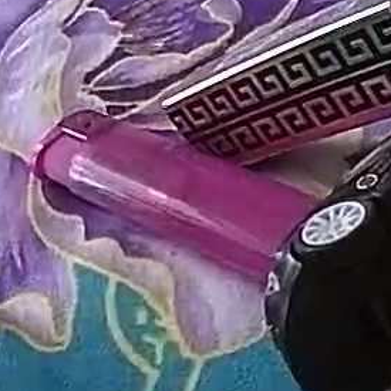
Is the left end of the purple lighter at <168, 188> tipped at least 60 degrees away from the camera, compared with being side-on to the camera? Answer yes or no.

no

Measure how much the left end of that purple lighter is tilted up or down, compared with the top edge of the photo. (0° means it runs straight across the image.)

up by 25 degrees

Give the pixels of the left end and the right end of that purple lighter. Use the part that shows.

<47, 130> and <291, 246>

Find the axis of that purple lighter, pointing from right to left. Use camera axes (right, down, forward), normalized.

(-0.70, -0.33, 0.64)

